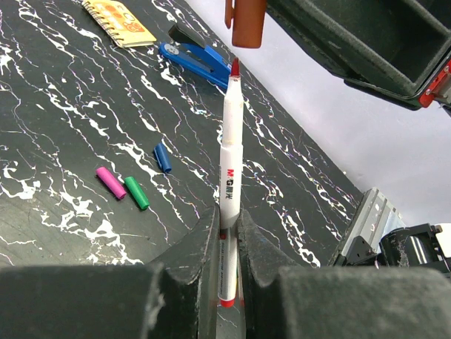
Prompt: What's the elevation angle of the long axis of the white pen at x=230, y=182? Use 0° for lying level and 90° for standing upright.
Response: 49°

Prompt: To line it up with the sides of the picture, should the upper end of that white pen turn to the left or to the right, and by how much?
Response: Turn it to the left by 2°

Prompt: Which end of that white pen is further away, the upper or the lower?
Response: The lower end

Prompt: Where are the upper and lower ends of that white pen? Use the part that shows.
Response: x=234, y=58 and x=226, y=306

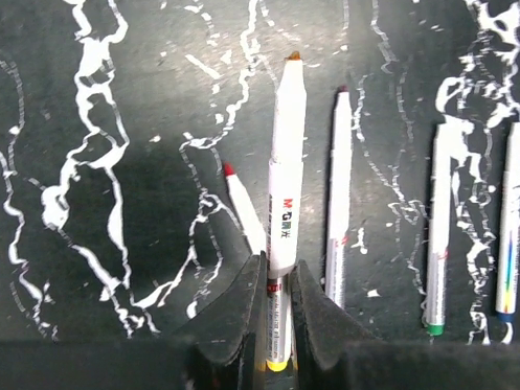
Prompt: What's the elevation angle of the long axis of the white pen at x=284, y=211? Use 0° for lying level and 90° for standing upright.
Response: 20°

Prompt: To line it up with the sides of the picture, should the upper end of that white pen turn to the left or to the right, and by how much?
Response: Turn it to the left by 4°

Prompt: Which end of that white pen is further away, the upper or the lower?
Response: The lower end

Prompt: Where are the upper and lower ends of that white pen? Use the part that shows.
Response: x=294, y=52 and x=273, y=370

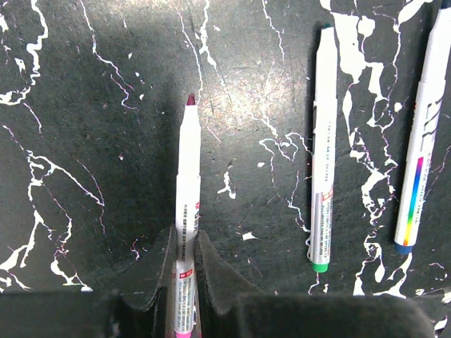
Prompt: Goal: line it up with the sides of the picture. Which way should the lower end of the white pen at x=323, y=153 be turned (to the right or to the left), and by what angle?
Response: Turn it to the right by 2°

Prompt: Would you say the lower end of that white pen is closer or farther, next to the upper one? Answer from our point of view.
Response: Farther

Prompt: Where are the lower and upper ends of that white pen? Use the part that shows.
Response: x=319, y=272 and x=328, y=24

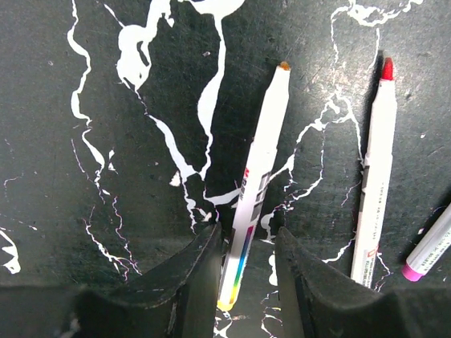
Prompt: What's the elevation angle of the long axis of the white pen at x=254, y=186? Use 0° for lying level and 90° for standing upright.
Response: 3°

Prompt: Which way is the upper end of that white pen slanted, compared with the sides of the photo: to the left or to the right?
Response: To the right

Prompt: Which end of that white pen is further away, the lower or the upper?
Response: The lower end

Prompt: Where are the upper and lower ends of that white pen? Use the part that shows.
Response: x=285, y=62 and x=223, y=310

